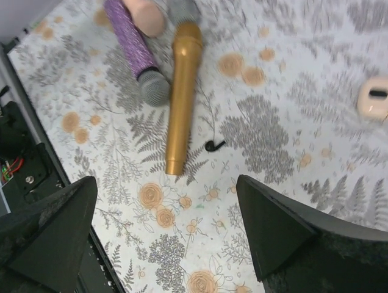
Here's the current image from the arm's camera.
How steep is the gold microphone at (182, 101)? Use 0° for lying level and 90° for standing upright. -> 4°
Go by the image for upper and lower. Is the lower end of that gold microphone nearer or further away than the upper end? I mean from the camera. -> nearer
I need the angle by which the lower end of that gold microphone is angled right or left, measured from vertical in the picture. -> left by 7°
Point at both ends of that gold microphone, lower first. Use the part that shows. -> (173, 175) and (191, 21)
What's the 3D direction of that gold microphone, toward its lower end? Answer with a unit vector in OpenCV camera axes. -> (-0.11, 0.99, -0.12)
